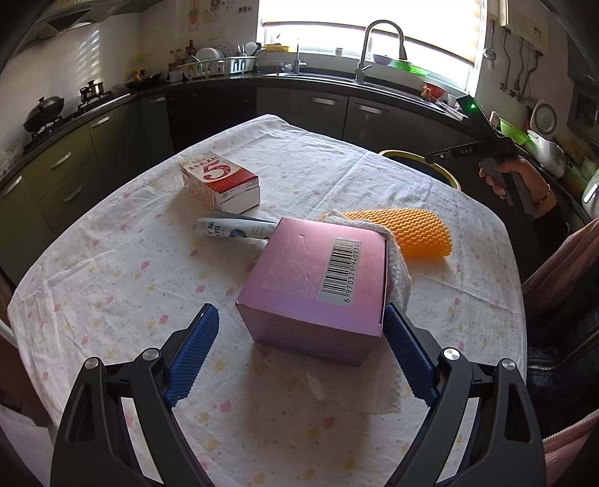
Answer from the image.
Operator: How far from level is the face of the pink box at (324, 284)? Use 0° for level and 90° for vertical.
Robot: 8 deg
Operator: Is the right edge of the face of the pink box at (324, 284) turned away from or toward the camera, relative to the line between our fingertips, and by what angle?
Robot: 4 deg toward
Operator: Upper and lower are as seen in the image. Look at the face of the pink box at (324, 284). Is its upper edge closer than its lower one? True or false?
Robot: False
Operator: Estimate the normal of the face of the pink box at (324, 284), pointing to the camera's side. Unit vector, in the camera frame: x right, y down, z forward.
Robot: (-0.05, -0.71, -0.70)
